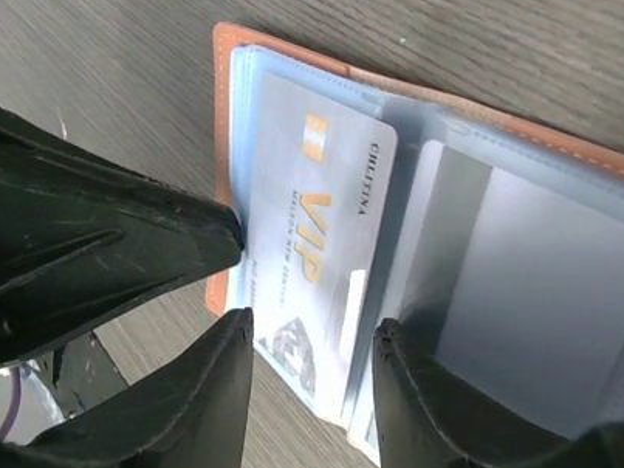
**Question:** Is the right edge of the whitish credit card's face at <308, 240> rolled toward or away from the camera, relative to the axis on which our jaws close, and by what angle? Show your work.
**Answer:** Normal (right, down, forward): (-0.76, 0.17, -0.63)
Line between the fingertips: (1.00, 0.01, -0.01)
Result: toward by 48 degrees

